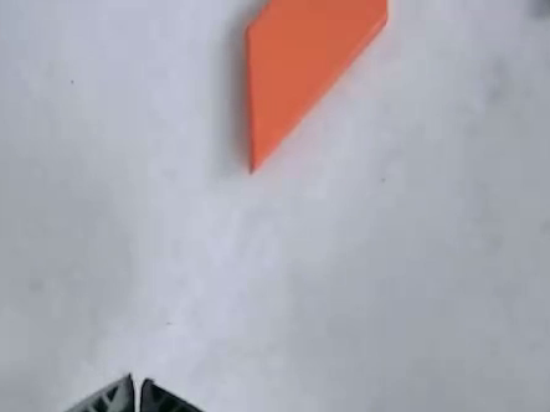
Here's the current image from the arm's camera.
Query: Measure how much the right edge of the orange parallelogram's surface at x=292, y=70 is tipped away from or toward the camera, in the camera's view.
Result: 6 degrees away
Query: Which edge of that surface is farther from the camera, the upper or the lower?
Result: upper
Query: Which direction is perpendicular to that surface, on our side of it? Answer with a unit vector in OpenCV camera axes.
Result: x=0.08, y=-0.08, z=-0.99
